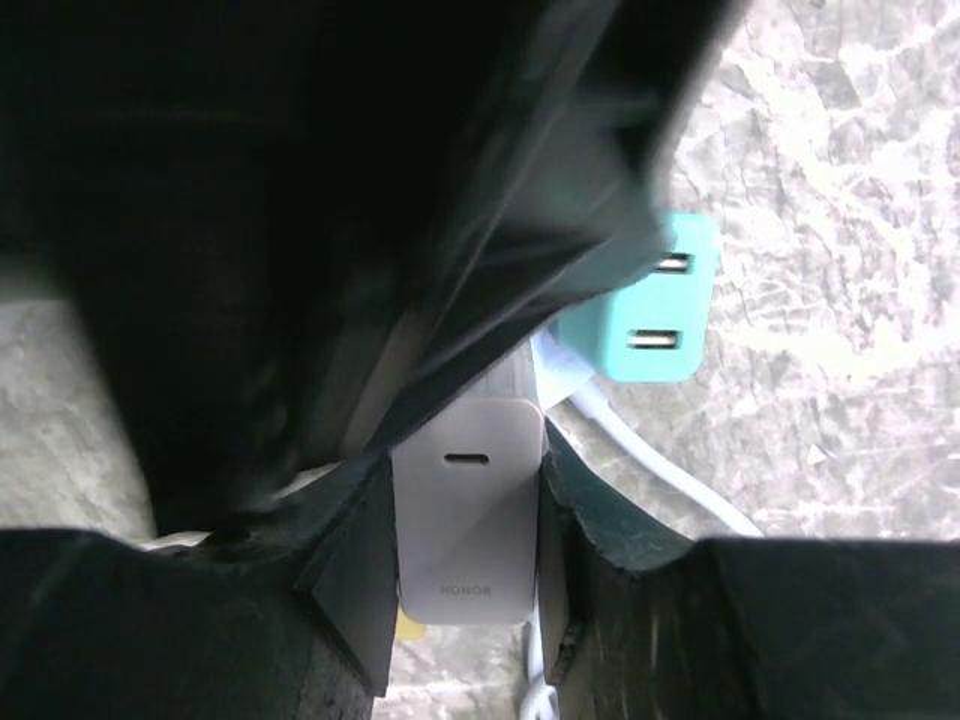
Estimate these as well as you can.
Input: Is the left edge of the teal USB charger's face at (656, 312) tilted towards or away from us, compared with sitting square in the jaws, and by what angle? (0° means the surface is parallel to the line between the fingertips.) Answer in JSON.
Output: {"direction": "towards", "degrees": 13}
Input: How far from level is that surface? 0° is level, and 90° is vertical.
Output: 3°.
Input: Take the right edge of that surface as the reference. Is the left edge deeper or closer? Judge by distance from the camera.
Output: Closer.
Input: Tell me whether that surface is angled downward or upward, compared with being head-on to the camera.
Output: Down.
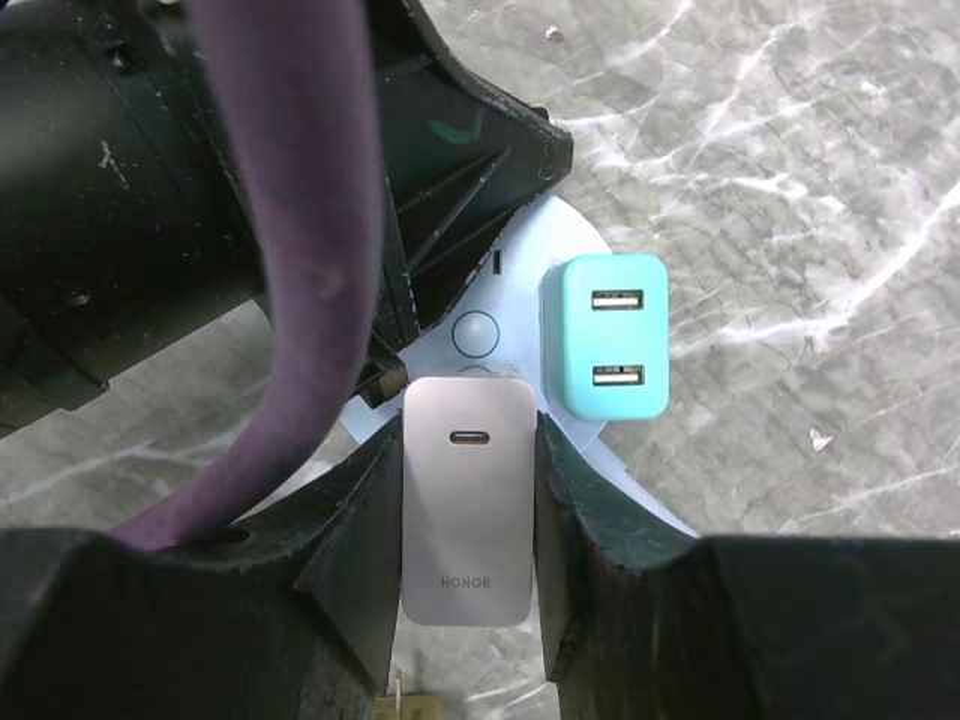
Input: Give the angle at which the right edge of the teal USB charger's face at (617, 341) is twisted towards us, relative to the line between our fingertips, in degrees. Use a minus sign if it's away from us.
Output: 1
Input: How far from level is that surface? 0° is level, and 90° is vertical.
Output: 4°.
